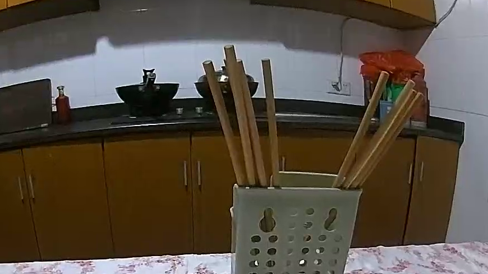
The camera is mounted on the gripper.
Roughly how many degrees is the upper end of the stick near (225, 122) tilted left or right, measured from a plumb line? 15° left.
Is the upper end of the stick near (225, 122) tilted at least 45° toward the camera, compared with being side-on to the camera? No.
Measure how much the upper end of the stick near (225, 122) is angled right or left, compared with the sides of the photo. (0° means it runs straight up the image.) 16° left.
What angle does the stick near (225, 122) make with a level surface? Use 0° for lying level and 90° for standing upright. 65°.
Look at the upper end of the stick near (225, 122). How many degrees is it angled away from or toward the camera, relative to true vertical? 21° toward the camera.
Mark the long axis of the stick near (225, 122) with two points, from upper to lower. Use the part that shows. (206, 61) and (241, 184)
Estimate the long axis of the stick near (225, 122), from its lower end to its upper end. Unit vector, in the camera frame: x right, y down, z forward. x=-0.21, y=-0.88, z=-0.44
